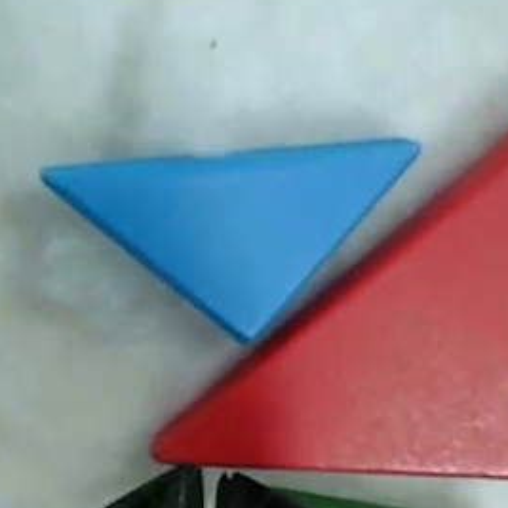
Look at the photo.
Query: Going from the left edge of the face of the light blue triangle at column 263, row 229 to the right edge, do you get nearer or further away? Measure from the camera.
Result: Further away.
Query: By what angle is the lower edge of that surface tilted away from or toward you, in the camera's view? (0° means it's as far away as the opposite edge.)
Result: 9° away from me.
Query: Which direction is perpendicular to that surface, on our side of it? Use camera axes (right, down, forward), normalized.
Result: x=0.20, y=0.19, z=-0.96
